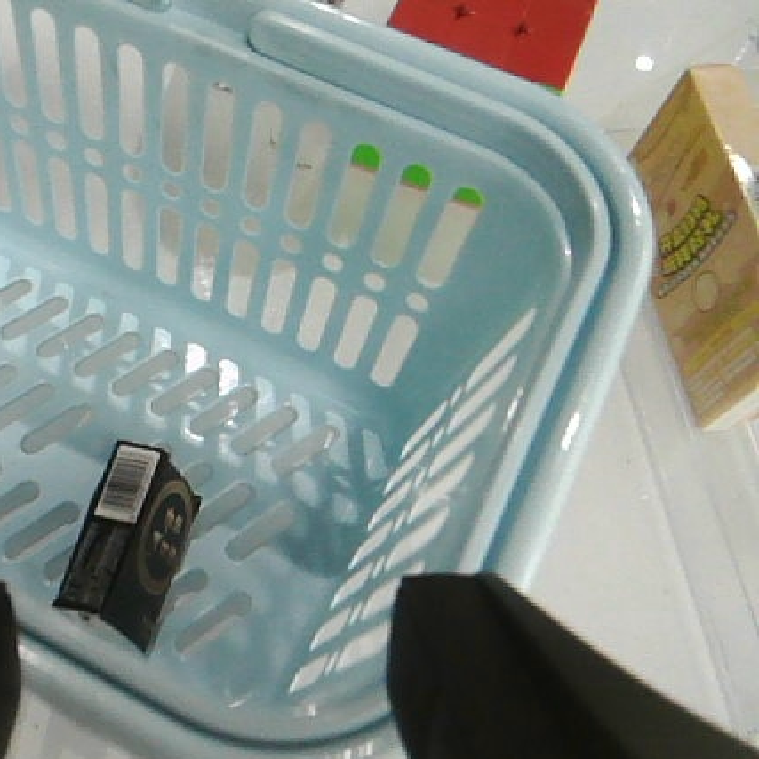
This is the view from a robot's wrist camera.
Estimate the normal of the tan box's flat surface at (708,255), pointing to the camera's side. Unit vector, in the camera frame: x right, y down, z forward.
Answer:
[-0.96, 0.04, -0.27]
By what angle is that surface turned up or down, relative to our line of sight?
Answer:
0 degrees
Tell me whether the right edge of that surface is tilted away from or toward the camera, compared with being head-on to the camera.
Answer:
toward the camera
